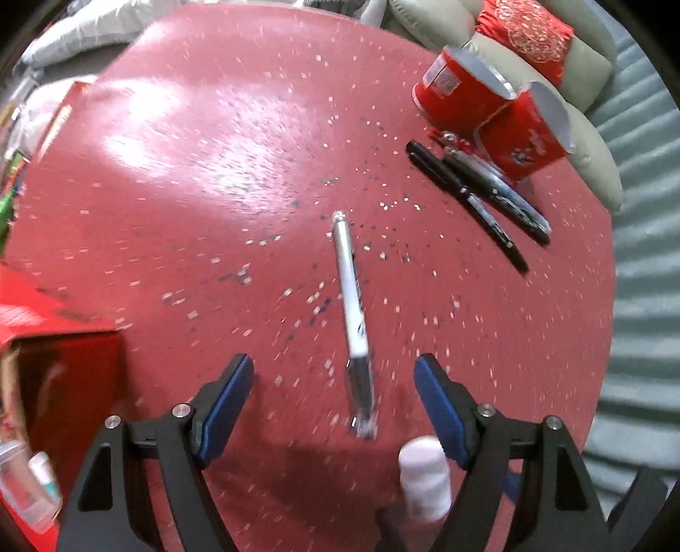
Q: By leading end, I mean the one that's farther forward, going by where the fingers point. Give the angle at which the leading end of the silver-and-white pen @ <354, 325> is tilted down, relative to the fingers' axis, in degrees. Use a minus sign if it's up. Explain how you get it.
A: Ends: upper <339, 211>; lower <366, 440>
Axis, lower to upper (right, down, forward): (-0.12, -0.99, 0.10)
Fingers: (-0.03, -0.21, 0.98)
Result: -72
